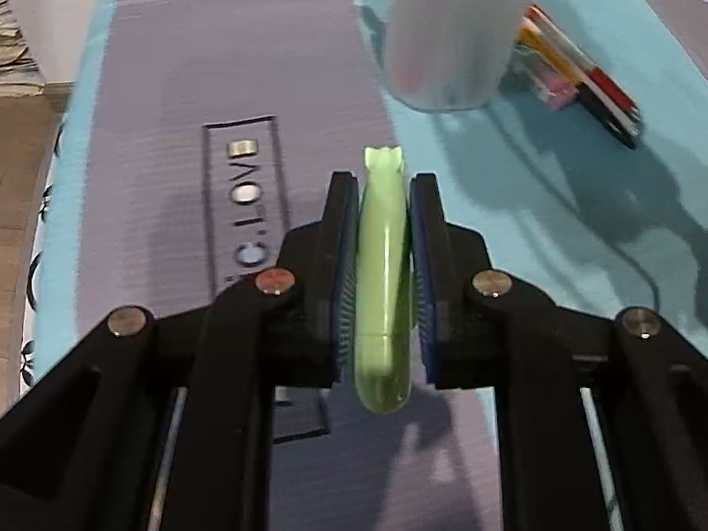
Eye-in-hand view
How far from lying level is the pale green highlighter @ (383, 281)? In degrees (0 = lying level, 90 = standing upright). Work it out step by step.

Ends: lower (382, 412); upper (384, 147)
Axis, upper to lower (right, down, forward): [-0.04, 0.95, -0.30]
Up: [0.05, -0.35, -0.93]
Result: 3°

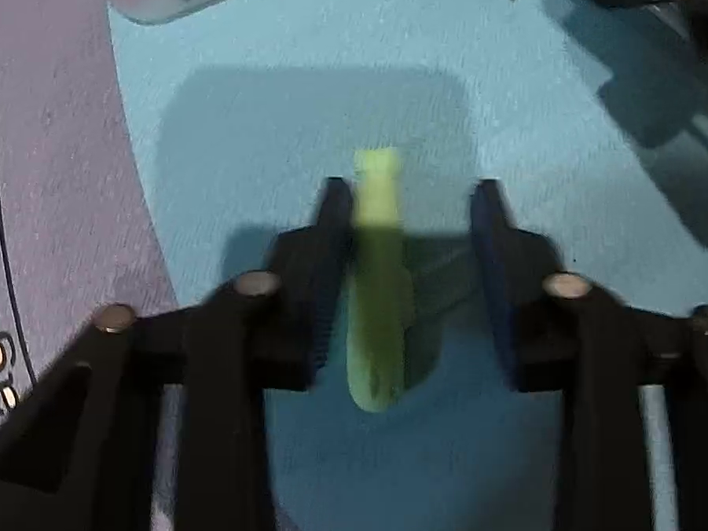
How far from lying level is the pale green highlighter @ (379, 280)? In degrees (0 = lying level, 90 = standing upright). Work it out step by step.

Ends: upper (380, 146); lower (380, 412)
Axis, lower to upper (right, down, forward): [0.03, -0.99, 0.14]
Up: [-0.10, -0.12, -0.99]
Result: 2°

